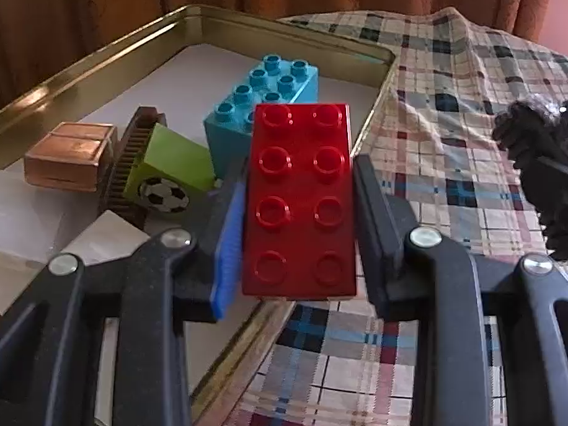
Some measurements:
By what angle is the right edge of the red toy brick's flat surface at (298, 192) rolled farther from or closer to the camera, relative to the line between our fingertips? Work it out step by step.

Normal (right, down, forward): (-0.04, -0.29, -0.96)
Line between the fingertips: (1.00, 0.01, -0.02)
Result: Closer to the camera by 1°.

